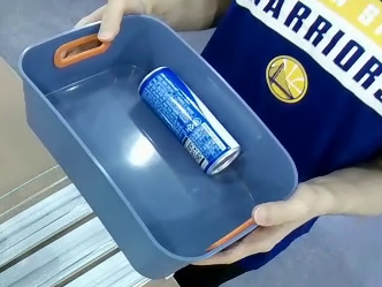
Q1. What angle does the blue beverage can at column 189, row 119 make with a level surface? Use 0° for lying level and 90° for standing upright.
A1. 1°

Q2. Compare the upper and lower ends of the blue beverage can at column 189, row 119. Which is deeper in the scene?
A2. Upper

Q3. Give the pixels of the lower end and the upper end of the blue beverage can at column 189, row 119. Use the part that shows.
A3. column 229, row 164 and column 146, row 76

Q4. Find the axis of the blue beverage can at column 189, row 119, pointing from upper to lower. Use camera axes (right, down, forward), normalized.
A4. [0.63, 0.71, -0.31]

